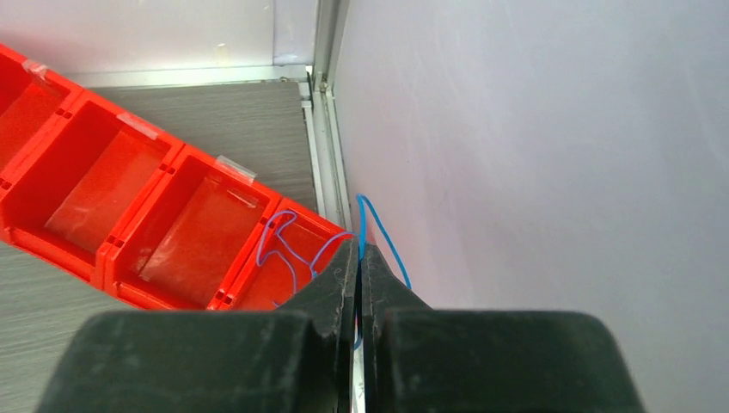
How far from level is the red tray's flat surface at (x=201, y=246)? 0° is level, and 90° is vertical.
2 deg.
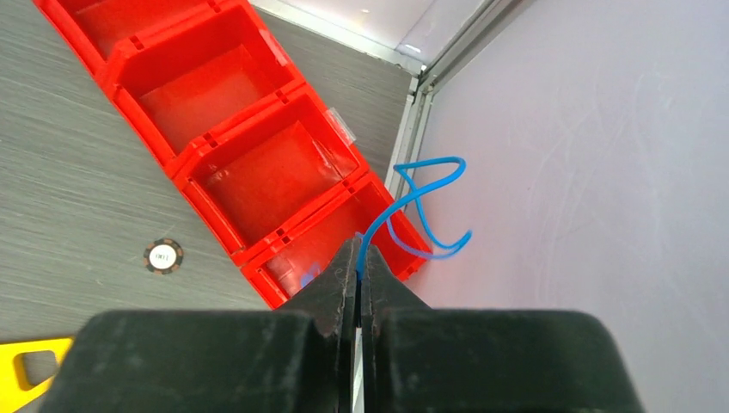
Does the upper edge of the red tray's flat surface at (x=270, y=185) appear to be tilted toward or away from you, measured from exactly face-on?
Away from me.
